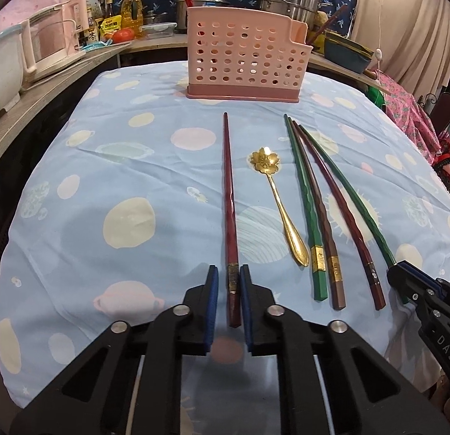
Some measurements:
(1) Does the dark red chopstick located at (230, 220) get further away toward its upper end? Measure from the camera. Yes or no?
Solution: yes
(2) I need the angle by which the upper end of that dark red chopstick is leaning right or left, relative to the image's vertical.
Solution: left by 3 degrees
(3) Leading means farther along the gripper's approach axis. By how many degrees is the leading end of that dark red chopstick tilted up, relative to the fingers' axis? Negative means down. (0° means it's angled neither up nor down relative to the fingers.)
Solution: 41
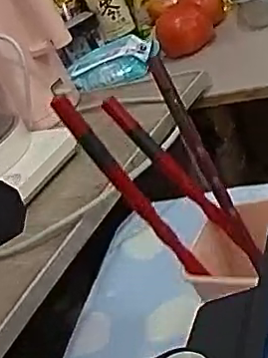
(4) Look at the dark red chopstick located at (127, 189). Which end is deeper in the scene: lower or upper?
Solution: the lower end
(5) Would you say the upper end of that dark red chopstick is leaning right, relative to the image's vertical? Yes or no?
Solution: no
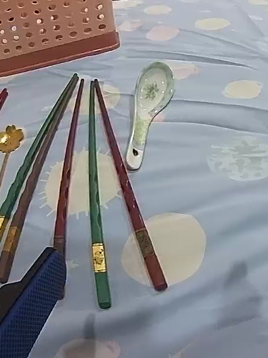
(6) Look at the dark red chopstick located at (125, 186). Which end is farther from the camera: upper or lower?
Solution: the upper end
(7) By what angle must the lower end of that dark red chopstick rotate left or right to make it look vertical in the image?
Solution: turn it left by 18 degrees
